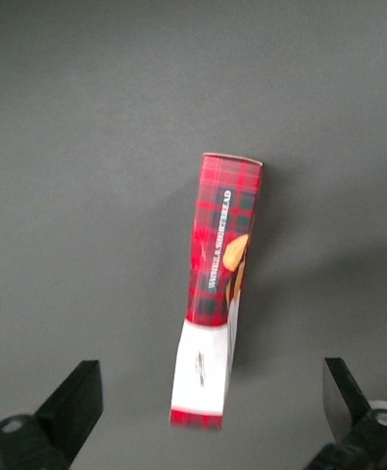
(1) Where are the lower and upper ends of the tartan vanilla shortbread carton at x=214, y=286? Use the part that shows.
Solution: x=194, y=427 and x=233, y=155
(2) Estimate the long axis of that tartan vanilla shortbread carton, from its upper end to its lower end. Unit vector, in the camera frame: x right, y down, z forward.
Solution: x=-0.12, y=0.96, z=0.24
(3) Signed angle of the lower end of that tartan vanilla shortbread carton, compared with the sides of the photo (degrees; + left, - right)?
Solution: 8
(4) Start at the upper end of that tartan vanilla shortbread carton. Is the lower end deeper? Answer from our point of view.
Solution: yes
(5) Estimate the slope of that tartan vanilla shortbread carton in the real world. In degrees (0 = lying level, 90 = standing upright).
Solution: 3 degrees
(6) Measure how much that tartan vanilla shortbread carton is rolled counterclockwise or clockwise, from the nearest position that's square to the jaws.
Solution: 9 degrees clockwise
